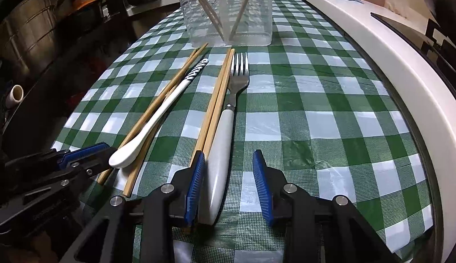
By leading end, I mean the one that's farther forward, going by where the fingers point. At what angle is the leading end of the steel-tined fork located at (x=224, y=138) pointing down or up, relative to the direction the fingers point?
Up by 31 degrees.
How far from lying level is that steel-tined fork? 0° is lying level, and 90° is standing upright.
3 degrees.
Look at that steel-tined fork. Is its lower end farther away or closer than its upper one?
Closer.
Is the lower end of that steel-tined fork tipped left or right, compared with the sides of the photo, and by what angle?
Left by 13 degrees.
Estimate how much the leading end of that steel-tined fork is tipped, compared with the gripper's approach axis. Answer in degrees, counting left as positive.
-11
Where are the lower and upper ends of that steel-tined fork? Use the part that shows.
(x=205, y=223) and (x=243, y=53)
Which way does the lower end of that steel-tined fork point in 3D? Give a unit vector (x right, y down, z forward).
(-0.16, 0.77, -0.62)
